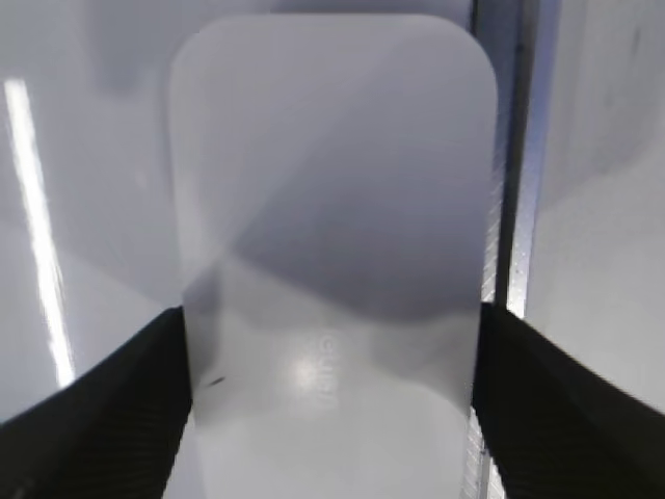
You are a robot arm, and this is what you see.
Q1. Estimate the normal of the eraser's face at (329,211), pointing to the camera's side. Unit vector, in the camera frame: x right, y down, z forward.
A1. x=-0.01, y=0.30, z=-0.96

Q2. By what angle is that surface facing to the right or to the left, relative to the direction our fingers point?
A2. To the left by 2 deg.

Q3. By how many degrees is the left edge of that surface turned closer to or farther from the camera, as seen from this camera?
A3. Farther from the camera by 1 deg.

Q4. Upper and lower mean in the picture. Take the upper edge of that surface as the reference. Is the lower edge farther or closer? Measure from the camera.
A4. Farther.

